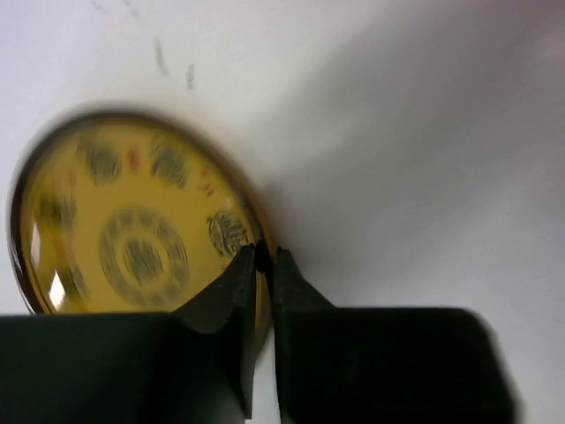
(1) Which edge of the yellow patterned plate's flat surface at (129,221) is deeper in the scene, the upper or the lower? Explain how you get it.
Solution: Normal (right, down, forward): [-0.33, 0.16, -0.93]
Result: Lower.
